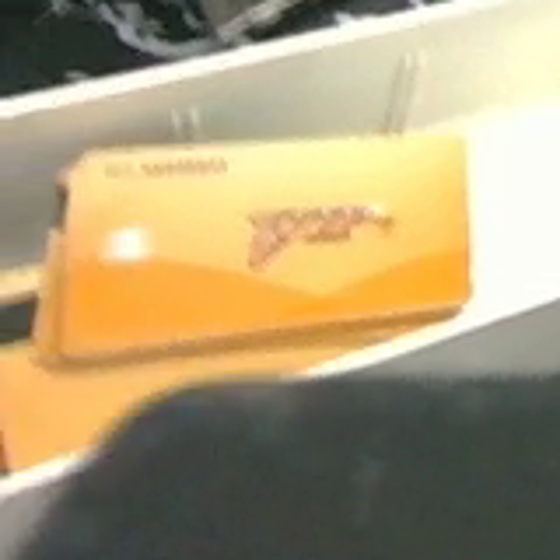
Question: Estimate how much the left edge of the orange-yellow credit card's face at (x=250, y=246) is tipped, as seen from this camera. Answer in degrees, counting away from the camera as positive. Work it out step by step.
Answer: Normal (right, down, forward): (-0.01, -0.41, -0.91)
Result: 1

